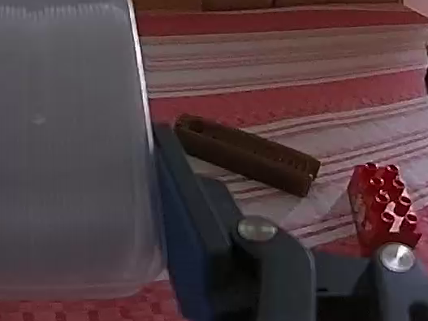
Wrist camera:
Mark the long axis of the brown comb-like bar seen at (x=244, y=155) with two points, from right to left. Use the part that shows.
(x=315, y=182) and (x=173, y=126)
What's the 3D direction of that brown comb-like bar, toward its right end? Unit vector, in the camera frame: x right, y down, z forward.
x=0.89, y=0.38, z=-0.25
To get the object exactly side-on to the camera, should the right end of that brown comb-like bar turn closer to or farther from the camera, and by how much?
Turn it 12 degrees farther from the camera.
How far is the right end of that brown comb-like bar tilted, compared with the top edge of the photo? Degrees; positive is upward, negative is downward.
-21
